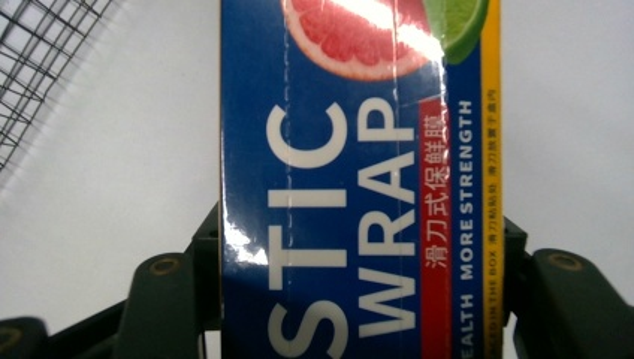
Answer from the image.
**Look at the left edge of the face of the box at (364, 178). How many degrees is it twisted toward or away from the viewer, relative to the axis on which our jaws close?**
3° away.

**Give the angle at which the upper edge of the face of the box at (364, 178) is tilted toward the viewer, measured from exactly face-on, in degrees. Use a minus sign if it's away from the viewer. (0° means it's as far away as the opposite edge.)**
0

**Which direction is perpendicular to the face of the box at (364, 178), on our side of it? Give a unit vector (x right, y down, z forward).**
[-0.04, 0.01, -1.00]

